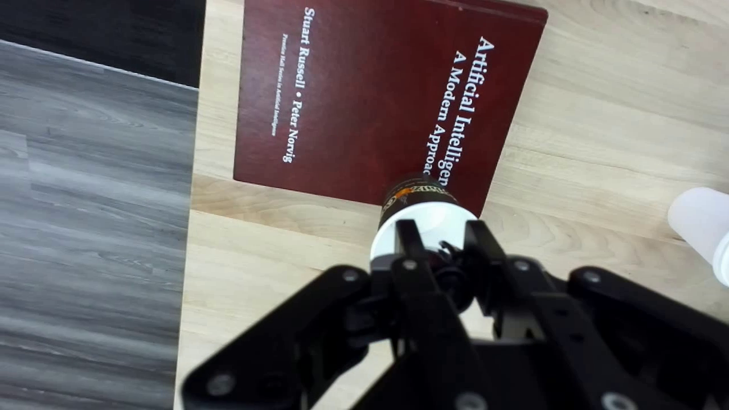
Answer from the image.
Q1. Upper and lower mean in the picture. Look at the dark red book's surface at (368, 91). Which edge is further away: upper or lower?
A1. Lower

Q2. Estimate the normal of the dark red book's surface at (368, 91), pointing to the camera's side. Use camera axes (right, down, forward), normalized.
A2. [-0.01, 0.41, -0.91]

